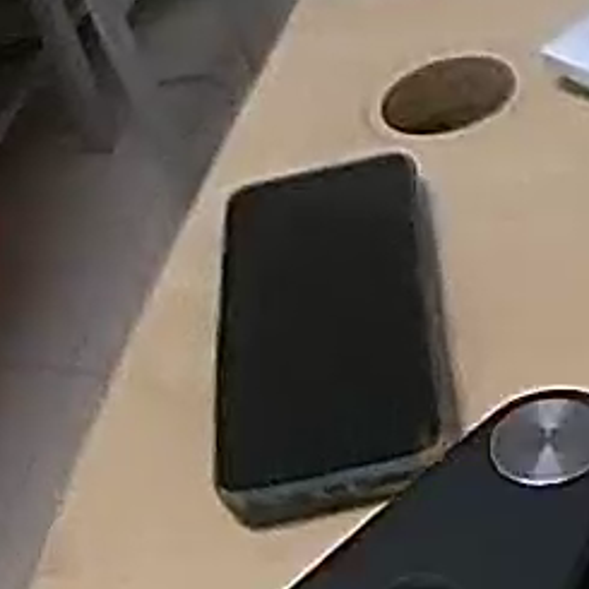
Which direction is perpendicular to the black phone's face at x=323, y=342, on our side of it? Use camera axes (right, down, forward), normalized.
[-0.36, -0.75, -0.56]

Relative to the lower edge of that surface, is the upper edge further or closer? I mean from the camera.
further

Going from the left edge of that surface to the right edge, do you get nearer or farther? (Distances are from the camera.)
nearer

